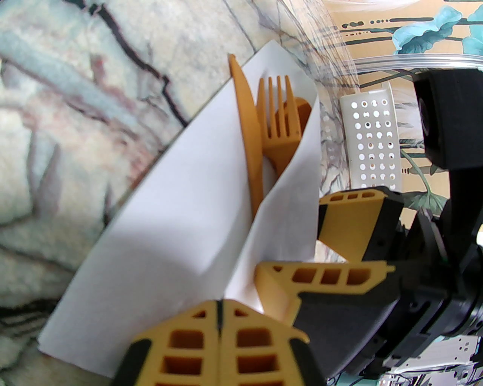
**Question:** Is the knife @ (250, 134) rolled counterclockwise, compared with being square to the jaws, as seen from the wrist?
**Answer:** Yes.

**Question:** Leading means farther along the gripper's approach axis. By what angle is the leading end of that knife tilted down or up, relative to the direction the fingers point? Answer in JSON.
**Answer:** {"direction": "up", "degrees": 69}

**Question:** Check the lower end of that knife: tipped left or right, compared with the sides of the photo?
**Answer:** Right.

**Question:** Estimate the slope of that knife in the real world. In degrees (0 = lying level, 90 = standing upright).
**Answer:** 1°.

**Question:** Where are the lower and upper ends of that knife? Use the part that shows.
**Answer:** (260, 217) and (237, 53)

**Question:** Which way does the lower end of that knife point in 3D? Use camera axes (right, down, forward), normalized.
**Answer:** x=0.13, y=0.98, z=0.15

